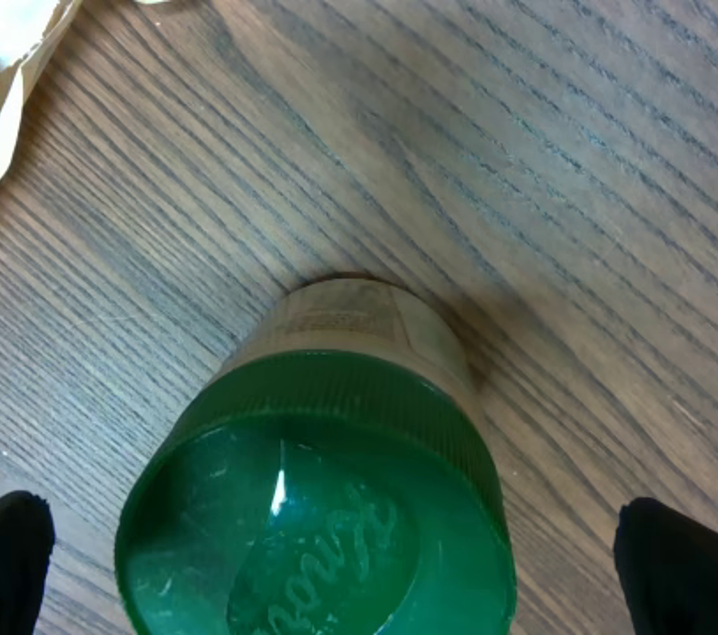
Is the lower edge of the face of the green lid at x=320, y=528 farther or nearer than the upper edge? farther
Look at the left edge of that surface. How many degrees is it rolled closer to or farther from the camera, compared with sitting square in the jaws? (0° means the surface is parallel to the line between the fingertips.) farther from the camera by 4 degrees
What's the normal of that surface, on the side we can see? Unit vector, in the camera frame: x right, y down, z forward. (-0.06, 0.27, -0.96)
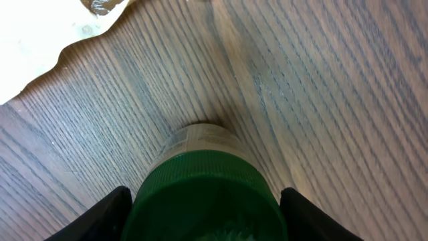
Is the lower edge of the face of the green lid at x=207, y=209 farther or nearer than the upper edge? farther
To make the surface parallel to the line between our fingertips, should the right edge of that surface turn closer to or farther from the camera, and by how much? turn it closer to the camera by 4 degrees
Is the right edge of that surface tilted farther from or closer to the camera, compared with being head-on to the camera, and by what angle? farther from the camera by 3 degrees
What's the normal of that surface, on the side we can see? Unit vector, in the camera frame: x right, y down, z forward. (0.07, 0.13, -0.99)
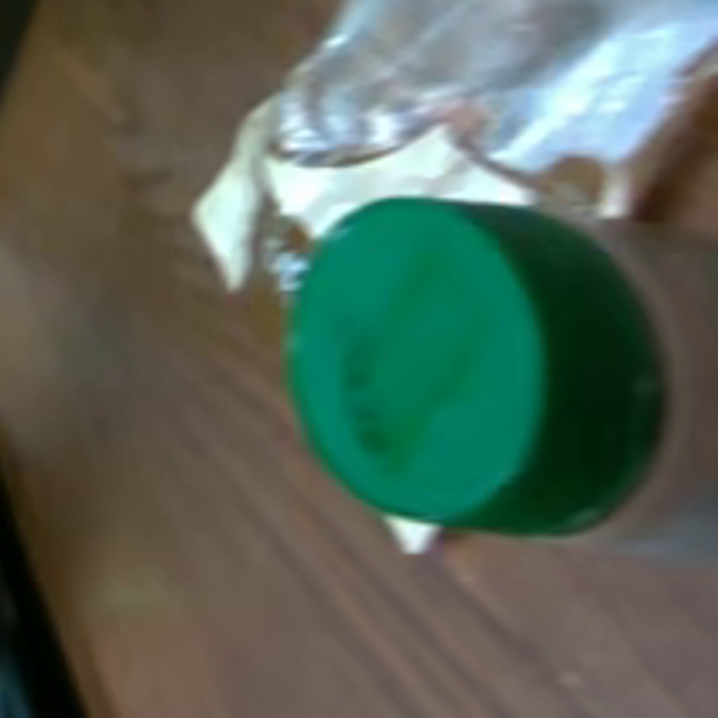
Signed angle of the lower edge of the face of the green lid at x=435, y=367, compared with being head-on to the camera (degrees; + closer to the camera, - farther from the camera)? 5
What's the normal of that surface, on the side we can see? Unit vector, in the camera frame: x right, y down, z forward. (-0.75, -0.07, -0.66)
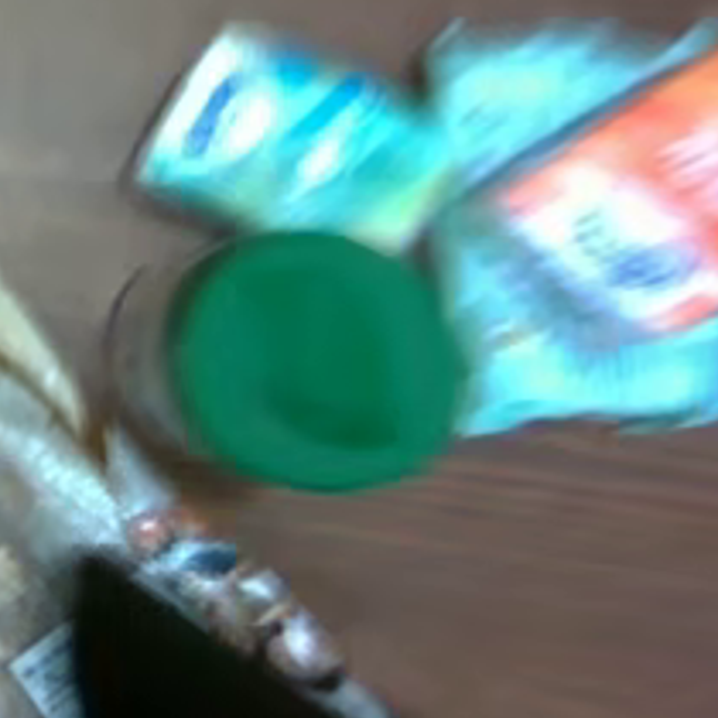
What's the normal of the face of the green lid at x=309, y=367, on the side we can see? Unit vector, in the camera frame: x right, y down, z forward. (0.35, 0.03, -0.94)
